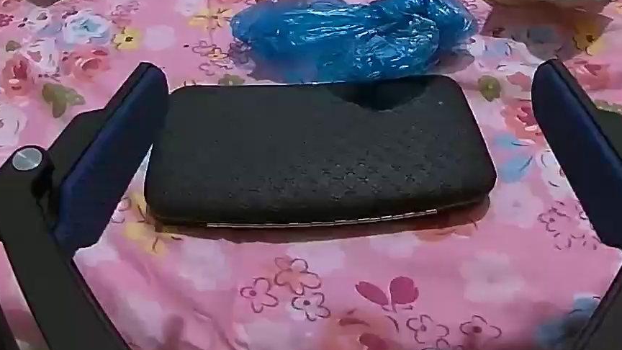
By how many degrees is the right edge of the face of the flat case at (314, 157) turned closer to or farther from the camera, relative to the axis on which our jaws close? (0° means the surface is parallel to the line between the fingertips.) 0°
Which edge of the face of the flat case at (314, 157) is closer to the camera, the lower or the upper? lower
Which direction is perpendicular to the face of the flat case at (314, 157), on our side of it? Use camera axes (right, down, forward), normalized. x=-0.04, y=-0.54, z=-0.84
